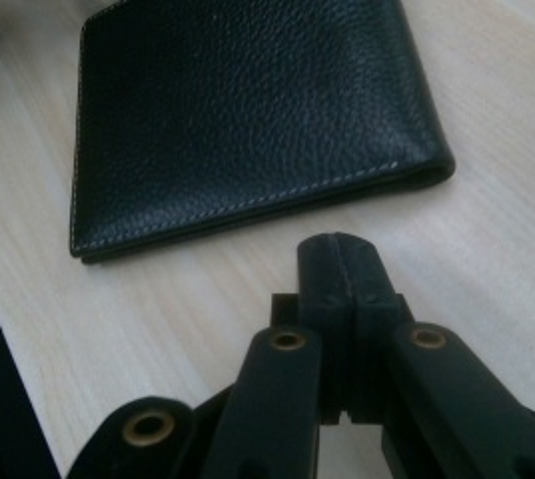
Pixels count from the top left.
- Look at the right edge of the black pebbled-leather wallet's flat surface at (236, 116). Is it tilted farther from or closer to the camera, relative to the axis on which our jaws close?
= closer
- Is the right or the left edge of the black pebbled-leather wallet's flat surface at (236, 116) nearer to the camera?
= right
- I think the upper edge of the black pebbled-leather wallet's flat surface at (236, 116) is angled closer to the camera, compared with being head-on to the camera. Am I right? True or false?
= false
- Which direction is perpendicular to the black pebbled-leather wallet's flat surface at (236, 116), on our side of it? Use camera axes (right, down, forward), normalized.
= (-0.31, -0.29, -0.91)
